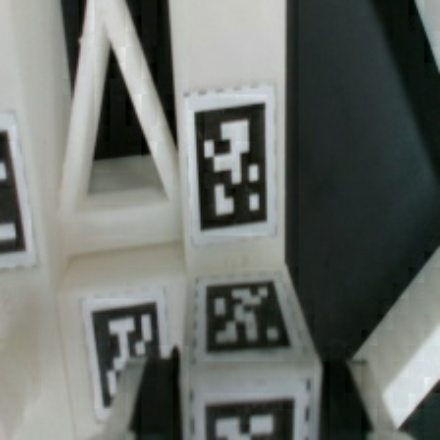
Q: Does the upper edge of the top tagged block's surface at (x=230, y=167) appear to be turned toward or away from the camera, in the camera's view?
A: toward
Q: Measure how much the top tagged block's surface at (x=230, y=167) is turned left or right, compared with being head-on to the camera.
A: right by 5 degrees
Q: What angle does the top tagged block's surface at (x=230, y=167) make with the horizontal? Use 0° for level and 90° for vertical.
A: 2 degrees
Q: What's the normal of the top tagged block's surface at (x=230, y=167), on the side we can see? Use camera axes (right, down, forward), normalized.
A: [0.05, 0.30, -0.95]
